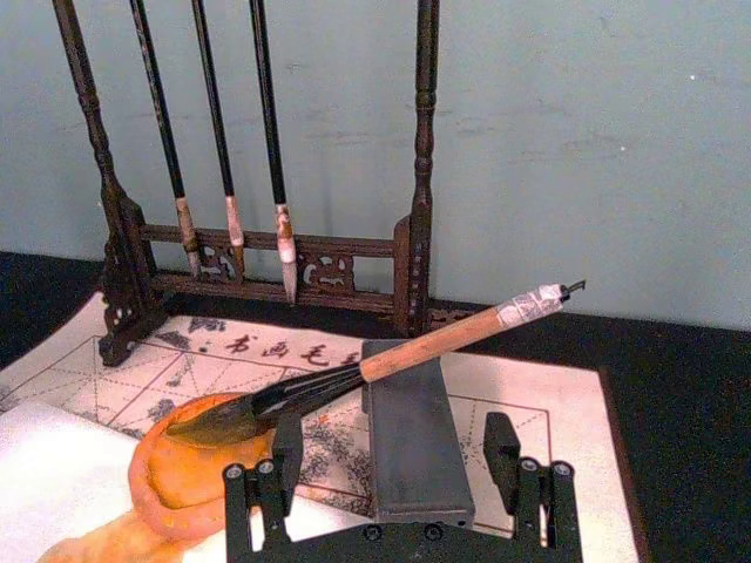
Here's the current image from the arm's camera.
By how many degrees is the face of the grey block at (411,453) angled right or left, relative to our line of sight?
3 degrees left
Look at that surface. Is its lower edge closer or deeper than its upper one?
closer
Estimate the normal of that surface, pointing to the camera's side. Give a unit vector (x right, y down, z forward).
x=-0.09, y=-0.89, z=-0.45
